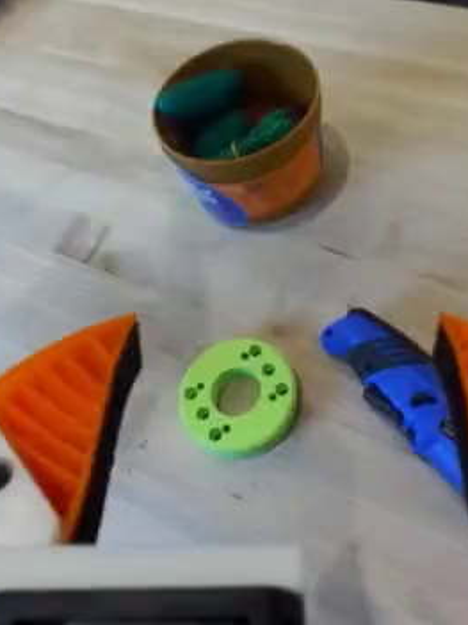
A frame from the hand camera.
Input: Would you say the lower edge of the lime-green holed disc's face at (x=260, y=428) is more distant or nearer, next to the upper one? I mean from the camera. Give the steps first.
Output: Normal (right, down, forward): (-0.23, -0.44, -0.87)
Result: Nearer
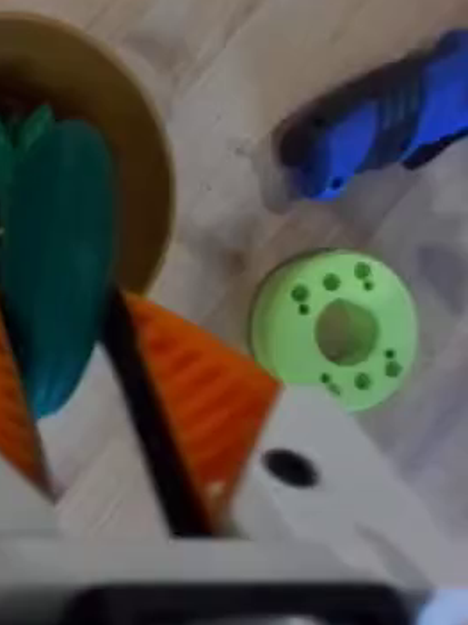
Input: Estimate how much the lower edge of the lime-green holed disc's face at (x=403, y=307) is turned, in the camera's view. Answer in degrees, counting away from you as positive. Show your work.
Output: Normal (right, down, forward): (0.56, -0.01, -0.83)
Result: -1
